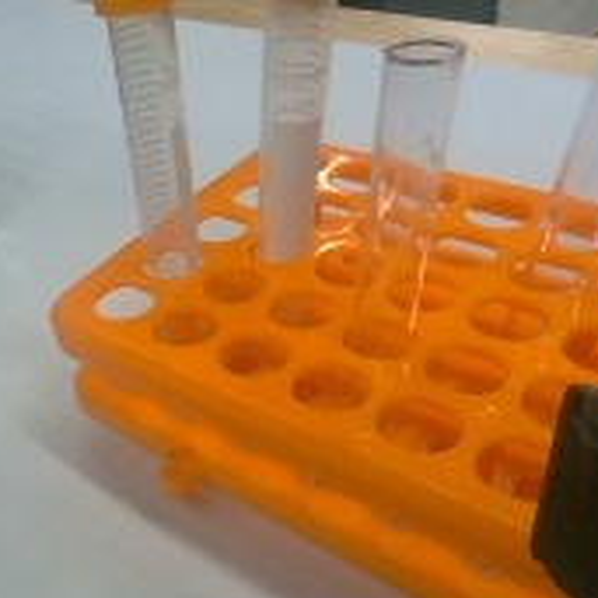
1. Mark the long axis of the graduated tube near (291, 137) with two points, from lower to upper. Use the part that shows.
(282, 261) and (301, 0)
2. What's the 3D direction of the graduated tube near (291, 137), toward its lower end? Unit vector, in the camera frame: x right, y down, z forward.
x=-0.06, y=0.80, z=0.59
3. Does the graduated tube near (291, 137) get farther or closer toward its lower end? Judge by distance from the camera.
Farther
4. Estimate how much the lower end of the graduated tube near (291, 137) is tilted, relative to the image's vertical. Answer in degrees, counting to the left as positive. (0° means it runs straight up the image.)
4
